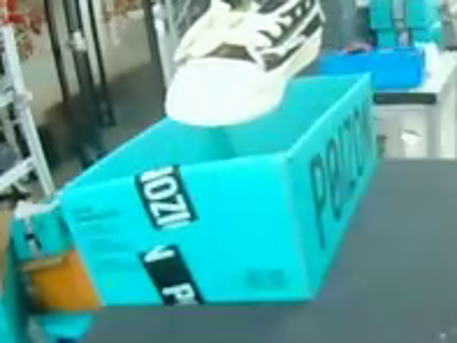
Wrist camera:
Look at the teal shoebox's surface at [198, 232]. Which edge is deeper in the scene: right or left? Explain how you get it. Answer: Normal (right, down, forward): (-0.39, 0.38, -0.84)
Result: Left.
